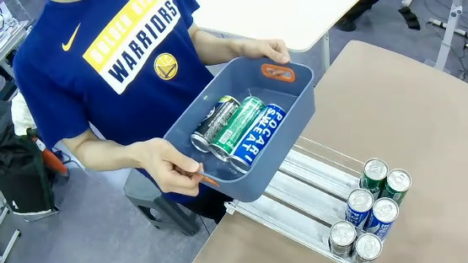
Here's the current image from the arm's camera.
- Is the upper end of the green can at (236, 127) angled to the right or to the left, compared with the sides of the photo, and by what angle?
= Right by 38 deg
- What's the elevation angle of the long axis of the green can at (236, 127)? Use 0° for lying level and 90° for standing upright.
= 2 deg
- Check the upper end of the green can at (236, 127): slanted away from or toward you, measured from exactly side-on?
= Away
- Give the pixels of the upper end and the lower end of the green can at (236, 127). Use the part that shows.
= (258, 98) and (215, 155)
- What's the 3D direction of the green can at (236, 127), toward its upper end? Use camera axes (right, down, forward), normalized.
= x=0.57, y=-0.76, z=0.32
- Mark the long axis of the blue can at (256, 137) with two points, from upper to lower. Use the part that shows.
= (279, 106) and (235, 168)
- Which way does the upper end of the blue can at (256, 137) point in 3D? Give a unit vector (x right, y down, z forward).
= x=0.55, y=-0.75, z=0.37
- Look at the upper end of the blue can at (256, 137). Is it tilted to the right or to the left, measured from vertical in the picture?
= Right
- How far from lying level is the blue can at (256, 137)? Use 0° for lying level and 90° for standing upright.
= 1 deg
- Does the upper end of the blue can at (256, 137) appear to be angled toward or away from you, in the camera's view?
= Away
